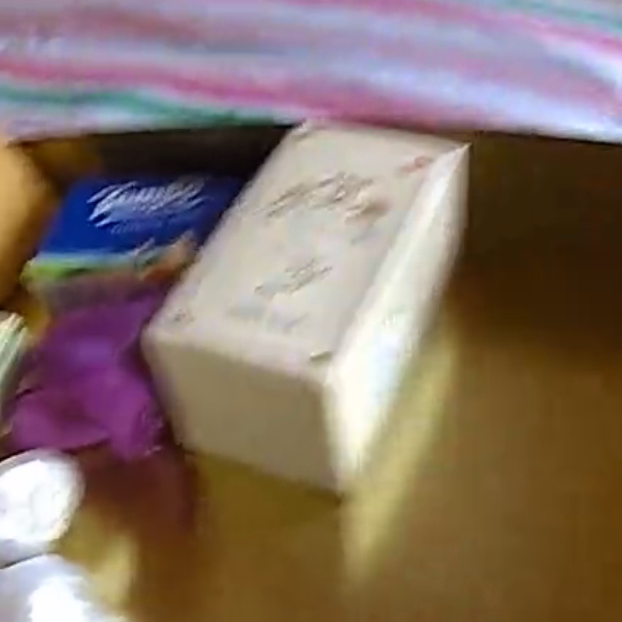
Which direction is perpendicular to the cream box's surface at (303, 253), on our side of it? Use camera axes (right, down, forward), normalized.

[-0.10, -0.68, -0.73]

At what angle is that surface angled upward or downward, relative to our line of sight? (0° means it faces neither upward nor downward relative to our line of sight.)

up by 47°

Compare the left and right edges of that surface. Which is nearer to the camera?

right

